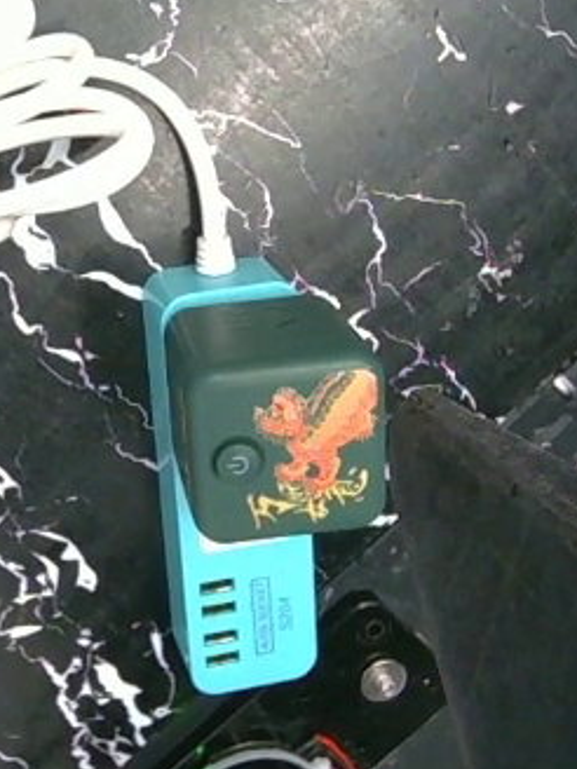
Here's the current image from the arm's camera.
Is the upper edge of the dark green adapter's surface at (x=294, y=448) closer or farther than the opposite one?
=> closer
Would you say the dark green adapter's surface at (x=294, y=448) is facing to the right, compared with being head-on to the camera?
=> yep
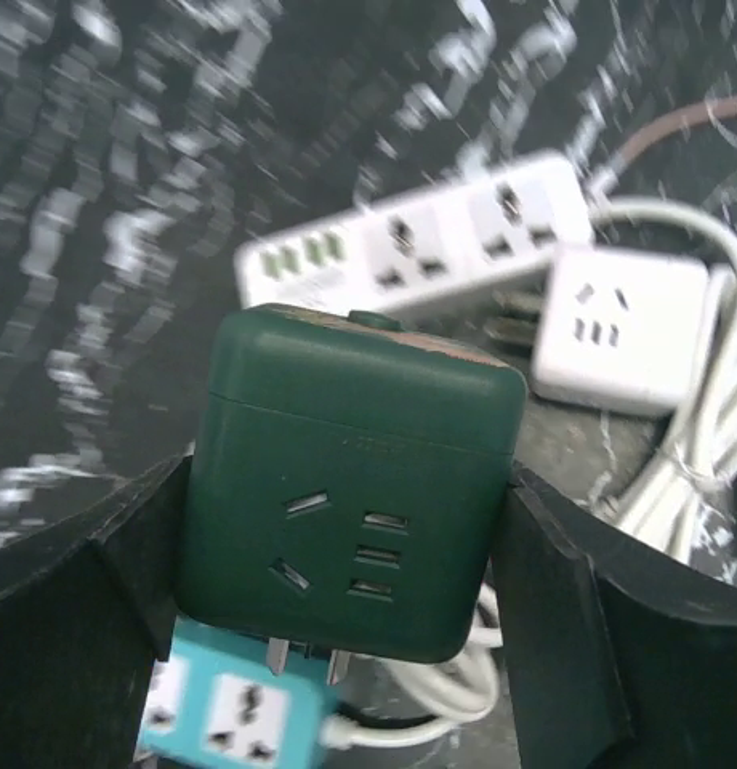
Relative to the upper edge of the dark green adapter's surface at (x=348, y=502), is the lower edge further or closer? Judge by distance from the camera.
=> further
